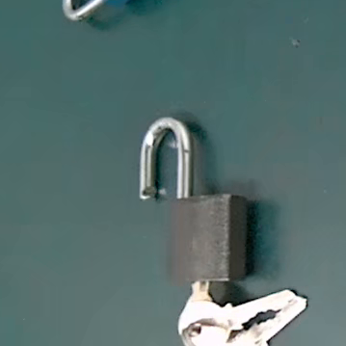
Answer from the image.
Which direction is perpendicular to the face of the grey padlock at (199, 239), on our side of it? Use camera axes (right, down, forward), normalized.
[-0.80, -0.11, -0.60]
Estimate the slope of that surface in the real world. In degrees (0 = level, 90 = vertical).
3 degrees.
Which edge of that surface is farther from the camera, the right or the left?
Left.
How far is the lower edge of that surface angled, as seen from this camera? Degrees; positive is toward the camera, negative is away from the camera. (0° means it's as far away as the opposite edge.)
4
